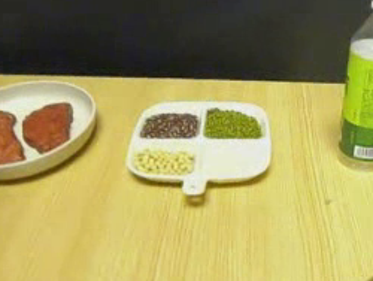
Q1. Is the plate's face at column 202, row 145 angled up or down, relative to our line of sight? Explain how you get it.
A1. Normal (right, down, forward): (-0.10, -0.81, -0.59)
Result: Up.

